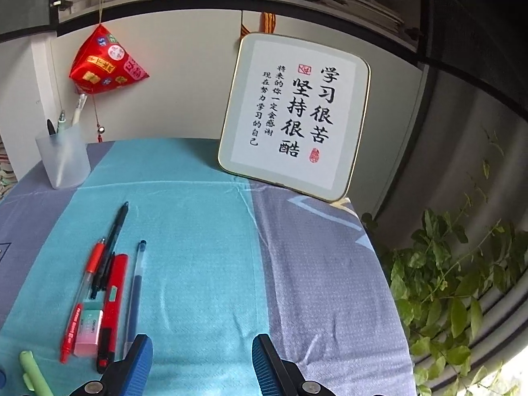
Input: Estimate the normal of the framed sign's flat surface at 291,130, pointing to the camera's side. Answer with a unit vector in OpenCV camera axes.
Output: [-0.13, 0.10, -0.99]
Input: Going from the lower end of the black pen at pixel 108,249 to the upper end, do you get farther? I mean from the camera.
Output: Yes.
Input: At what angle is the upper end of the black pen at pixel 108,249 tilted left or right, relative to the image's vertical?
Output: 20° right.
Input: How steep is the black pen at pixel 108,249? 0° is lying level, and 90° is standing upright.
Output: 1°.
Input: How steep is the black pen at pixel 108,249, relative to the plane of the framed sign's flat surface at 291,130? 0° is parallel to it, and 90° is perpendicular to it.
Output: 57°.
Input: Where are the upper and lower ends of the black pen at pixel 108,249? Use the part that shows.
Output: 127,201 and 91,298
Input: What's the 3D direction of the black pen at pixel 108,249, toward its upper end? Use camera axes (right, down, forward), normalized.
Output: [-0.16, -0.55, 0.82]
